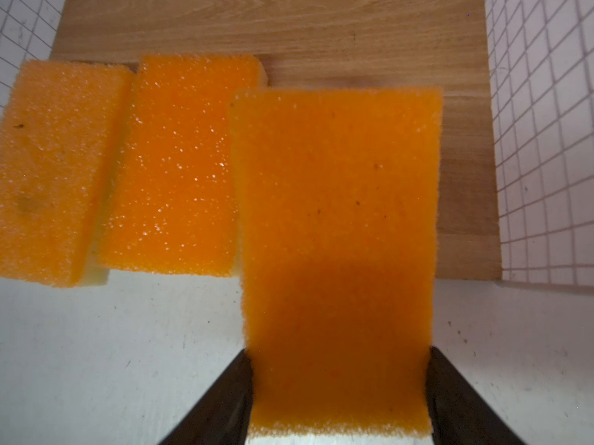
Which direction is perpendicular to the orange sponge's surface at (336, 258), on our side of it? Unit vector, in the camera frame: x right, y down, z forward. (-0.17, 0.13, -0.98)
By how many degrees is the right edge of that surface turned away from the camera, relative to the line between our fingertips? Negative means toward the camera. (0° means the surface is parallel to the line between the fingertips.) -2
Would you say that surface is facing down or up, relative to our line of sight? down
